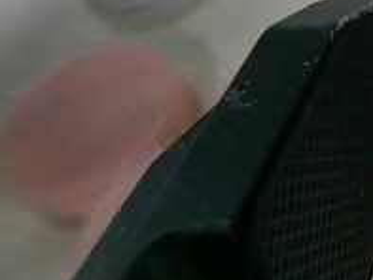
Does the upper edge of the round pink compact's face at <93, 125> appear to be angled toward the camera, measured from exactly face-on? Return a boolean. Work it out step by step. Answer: Normal (right, down, forward): [-0.43, -0.50, -0.75]
Result: False
